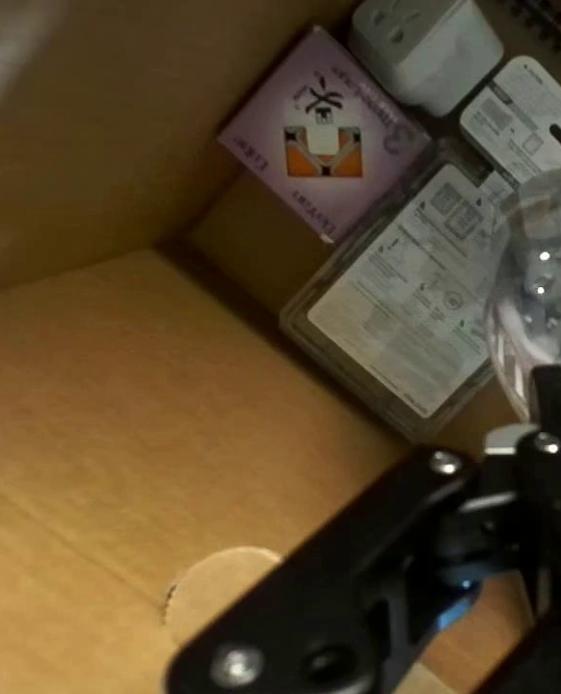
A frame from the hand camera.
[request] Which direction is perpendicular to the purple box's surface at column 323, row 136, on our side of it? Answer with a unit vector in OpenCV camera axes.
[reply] x=-0.15, y=0.32, z=-0.93
